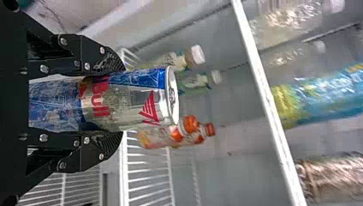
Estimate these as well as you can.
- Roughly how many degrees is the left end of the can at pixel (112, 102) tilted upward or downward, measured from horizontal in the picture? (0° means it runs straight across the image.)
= 4 deg down
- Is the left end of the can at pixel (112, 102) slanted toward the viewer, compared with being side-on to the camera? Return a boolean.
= false
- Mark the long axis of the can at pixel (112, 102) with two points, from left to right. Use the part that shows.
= (27, 107) and (178, 97)
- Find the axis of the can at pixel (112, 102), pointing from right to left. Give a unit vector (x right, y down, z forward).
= [-0.99, 0.06, 0.12]
